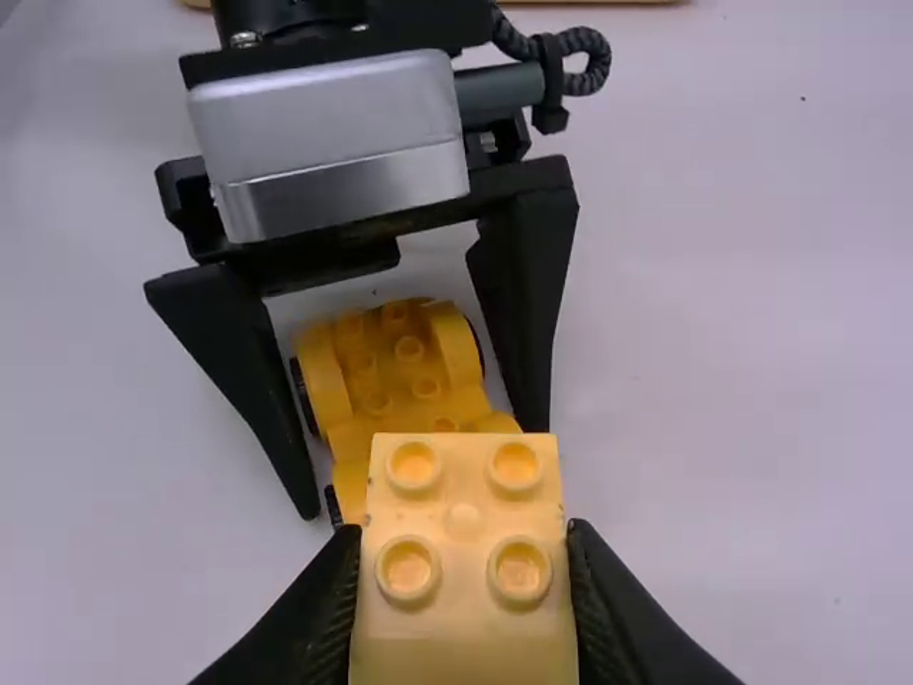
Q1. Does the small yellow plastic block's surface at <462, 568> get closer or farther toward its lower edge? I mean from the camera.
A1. closer

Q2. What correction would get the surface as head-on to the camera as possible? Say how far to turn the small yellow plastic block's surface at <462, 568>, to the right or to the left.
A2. turn it left by 2°

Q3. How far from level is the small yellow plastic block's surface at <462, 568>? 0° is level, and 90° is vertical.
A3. 3°

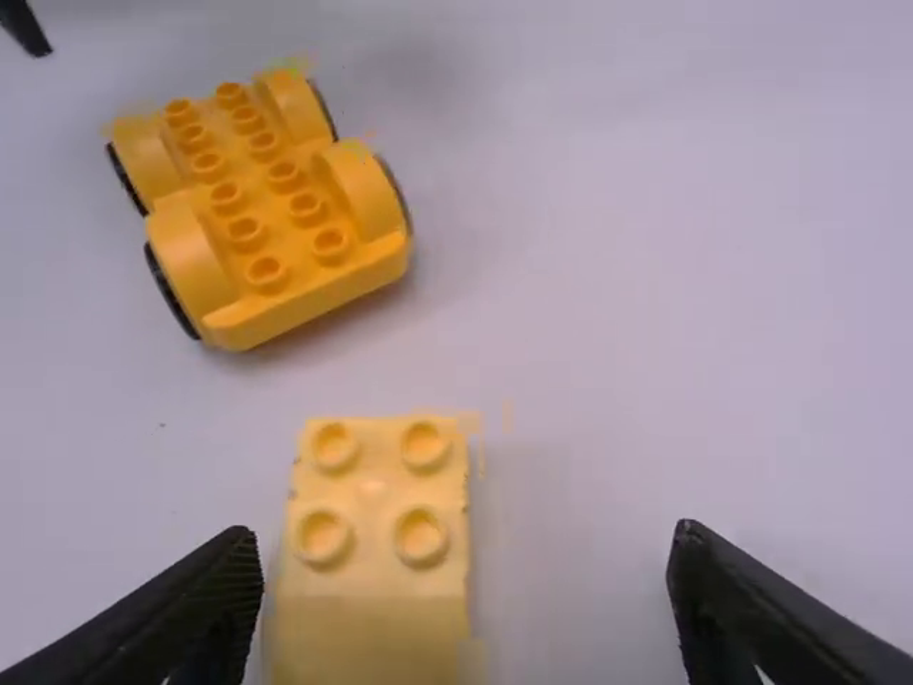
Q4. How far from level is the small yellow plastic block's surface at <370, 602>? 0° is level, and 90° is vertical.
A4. 8°

